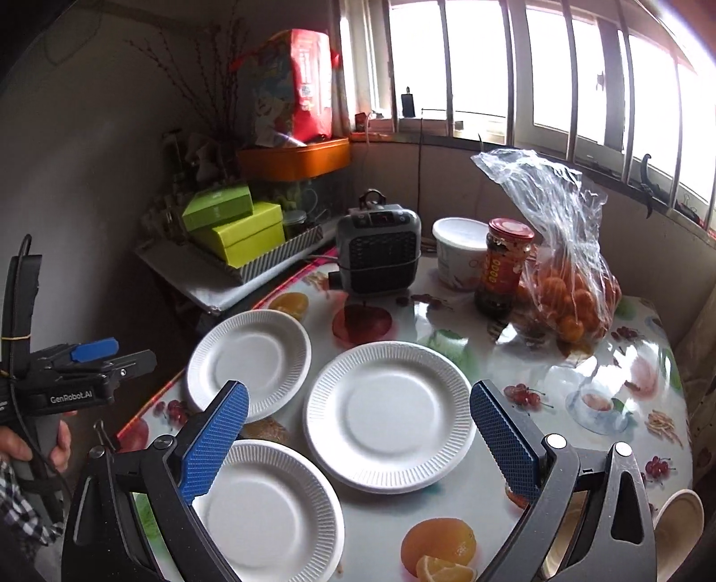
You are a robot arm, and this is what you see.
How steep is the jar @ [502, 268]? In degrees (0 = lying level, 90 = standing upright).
89 degrees.
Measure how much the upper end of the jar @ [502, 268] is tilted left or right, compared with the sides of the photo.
13 degrees right.
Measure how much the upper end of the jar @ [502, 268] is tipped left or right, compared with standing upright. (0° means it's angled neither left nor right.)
1 degree left.
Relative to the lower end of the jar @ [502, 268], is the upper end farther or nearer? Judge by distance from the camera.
Nearer.
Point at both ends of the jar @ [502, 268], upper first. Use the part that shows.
[512, 219] and [490, 316]
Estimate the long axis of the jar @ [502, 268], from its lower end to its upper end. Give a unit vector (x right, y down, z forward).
x=-0.07, y=-0.82, z=-0.56
